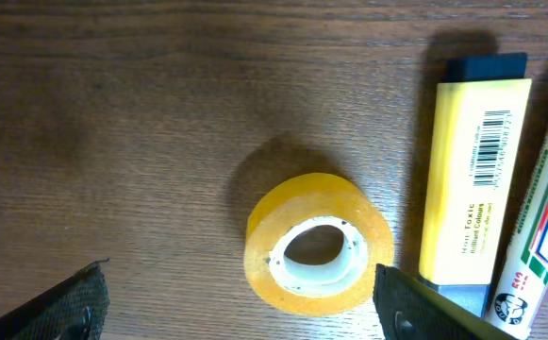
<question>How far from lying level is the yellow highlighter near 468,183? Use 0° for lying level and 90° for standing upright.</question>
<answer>2 deg.</answer>
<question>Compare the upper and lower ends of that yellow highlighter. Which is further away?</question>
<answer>Lower.</answer>
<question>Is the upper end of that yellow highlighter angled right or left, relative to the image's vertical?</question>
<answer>Right.</answer>
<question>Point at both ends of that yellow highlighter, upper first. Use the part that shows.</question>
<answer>486,55 and 449,306</answer>
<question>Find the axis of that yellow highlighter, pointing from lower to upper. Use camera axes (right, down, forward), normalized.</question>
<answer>[-0.03, -0.96, -0.28]</answer>
